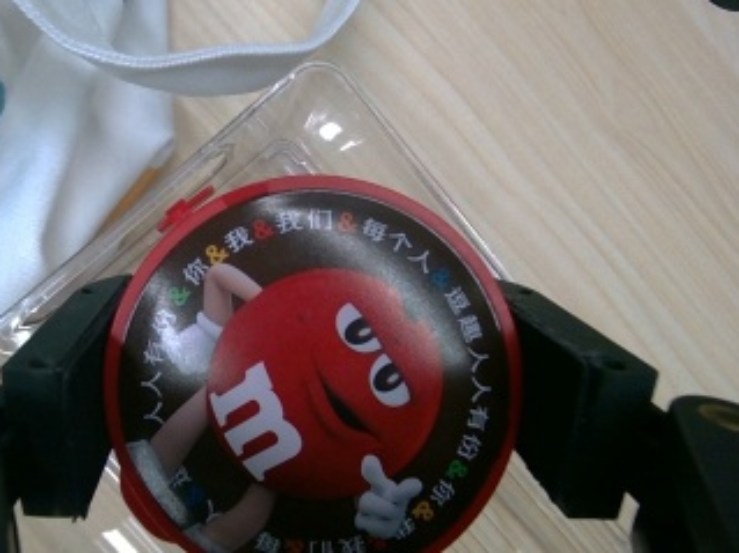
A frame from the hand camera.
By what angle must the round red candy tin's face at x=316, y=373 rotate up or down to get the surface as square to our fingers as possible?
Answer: turn it 19 degrees down
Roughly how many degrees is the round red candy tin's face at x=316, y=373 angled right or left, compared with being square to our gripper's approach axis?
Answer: 0 degrees
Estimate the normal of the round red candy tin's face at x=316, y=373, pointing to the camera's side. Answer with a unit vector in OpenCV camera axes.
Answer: [0.22, -0.02, -0.98]
